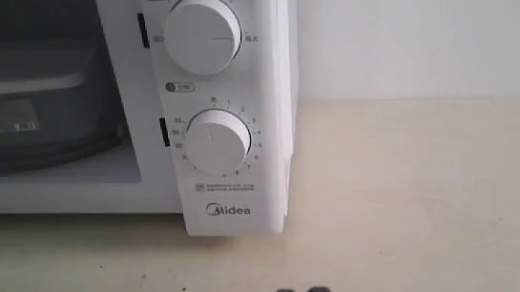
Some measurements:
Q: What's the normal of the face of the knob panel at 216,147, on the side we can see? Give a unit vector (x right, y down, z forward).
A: (-0.15, 0.52, -0.84)
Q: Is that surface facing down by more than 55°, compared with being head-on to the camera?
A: no
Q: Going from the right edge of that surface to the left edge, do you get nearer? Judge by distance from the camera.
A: no
